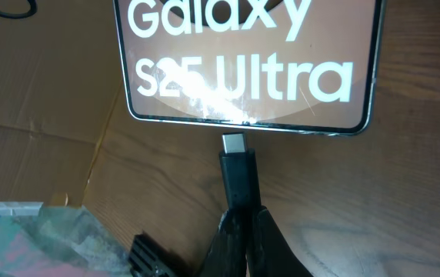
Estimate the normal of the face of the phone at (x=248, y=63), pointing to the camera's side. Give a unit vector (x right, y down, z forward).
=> (-0.38, 0.29, -0.88)
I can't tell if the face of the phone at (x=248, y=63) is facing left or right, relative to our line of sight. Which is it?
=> left
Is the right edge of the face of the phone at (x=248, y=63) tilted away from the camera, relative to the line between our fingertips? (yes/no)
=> no
